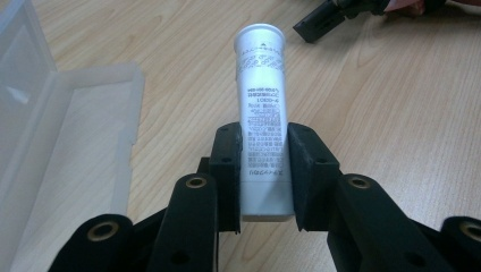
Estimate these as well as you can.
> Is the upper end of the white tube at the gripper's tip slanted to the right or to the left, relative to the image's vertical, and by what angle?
to the left by 2 degrees
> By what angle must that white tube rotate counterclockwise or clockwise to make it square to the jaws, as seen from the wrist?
0 degrees
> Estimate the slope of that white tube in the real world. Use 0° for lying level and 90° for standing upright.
12 degrees
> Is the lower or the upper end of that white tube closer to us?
the lower end
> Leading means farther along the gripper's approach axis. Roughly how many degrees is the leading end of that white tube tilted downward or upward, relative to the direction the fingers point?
upward by 53 degrees
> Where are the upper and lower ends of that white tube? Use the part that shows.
<259, 23> and <267, 220>
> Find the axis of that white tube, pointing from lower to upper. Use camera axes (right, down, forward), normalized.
[-0.01, -0.94, 0.34]
